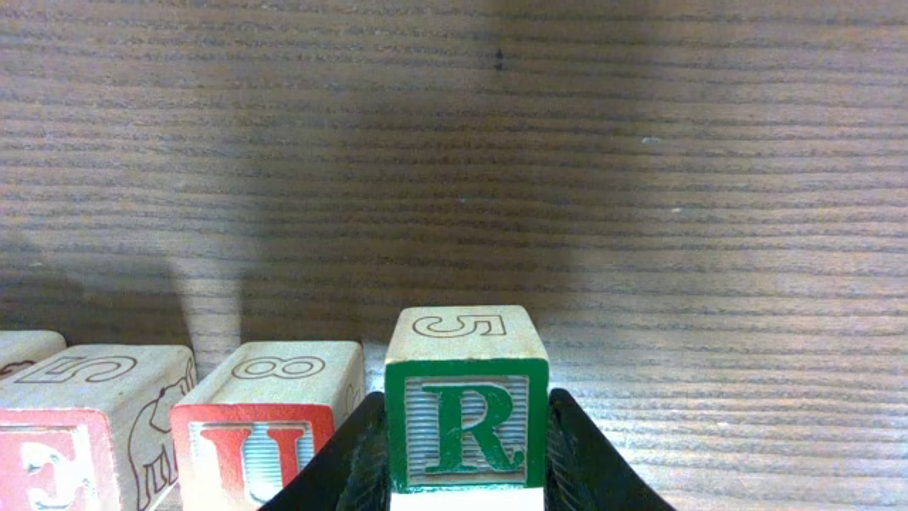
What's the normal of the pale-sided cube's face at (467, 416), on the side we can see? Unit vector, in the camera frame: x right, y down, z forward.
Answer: x=-0.01, y=0.10, z=-1.00
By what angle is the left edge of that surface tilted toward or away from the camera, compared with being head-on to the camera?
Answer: 1° toward
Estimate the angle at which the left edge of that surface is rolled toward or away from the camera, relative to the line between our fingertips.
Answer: 0°
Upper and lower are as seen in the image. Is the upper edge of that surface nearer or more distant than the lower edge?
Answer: nearer
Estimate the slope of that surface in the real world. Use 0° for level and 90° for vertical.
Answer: 6°
